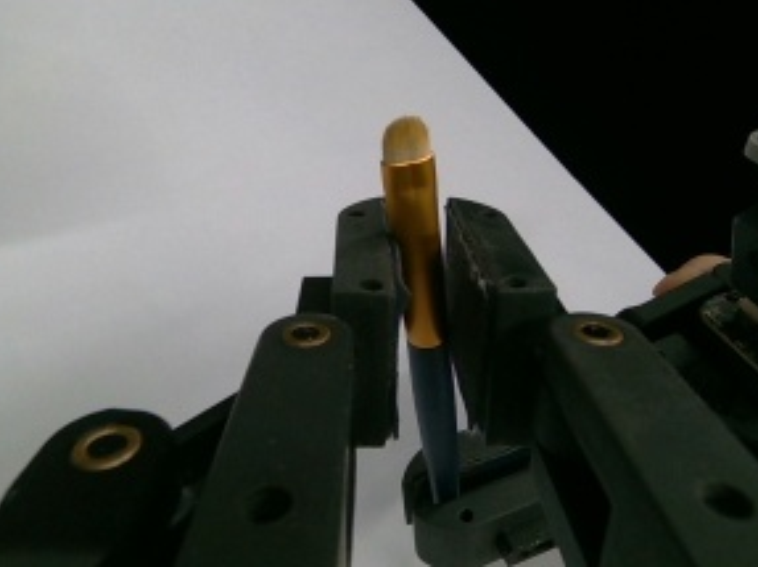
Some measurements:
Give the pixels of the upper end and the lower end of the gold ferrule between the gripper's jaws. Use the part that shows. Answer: (405, 160) and (433, 347)
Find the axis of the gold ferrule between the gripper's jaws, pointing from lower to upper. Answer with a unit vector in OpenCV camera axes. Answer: x=-0.16, y=-0.93, z=-0.32
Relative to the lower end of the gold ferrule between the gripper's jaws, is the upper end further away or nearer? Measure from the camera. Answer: Nearer.
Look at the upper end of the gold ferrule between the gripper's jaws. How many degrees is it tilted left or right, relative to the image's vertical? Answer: Left by 9°.
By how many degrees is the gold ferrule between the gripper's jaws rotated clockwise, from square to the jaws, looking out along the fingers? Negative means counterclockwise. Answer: -9
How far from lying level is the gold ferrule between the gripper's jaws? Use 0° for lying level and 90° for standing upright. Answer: 38°.
